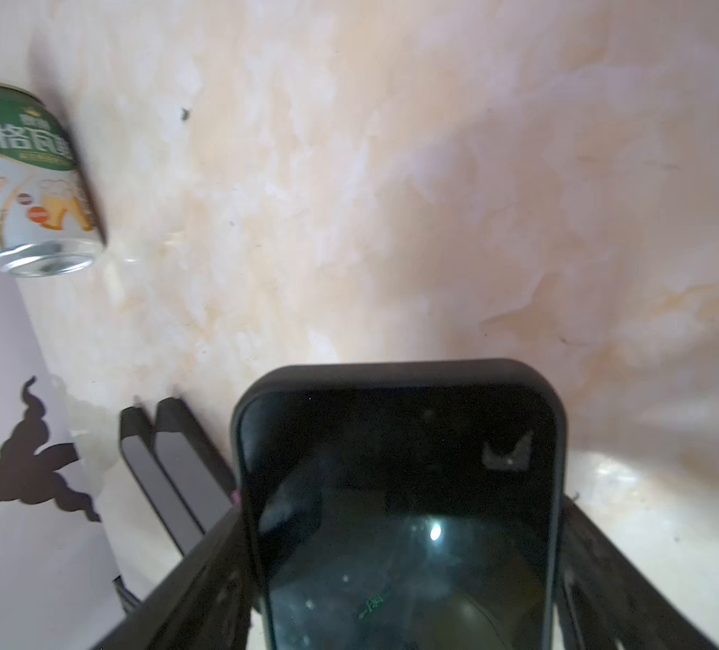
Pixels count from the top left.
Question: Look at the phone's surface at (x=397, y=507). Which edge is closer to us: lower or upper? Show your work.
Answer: Normal (right, down, forward): x=-0.19, y=0.27, z=-0.94
Result: Upper.

